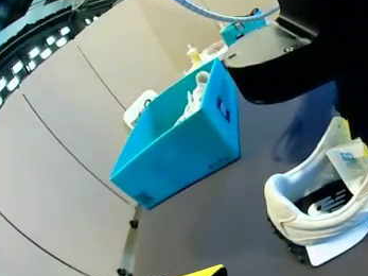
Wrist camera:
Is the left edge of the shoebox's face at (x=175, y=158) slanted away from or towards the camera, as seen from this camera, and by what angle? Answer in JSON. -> {"direction": "away", "degrees": 10}
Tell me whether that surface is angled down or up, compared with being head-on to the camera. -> down
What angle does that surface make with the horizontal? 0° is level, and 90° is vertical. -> 89°
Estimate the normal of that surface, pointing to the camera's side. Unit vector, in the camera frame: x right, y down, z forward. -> (-0.13, 0.58, -0.80)
